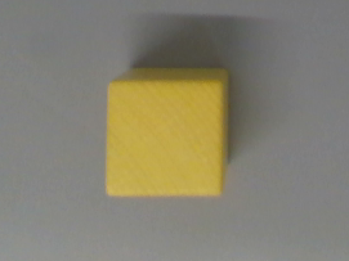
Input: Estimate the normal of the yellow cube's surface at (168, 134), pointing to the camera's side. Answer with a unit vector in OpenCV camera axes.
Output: x=-0.09, y=0.19, z=-0.98
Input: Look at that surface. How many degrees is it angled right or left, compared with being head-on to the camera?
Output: 6° left
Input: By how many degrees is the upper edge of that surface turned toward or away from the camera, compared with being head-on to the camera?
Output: 11° toward
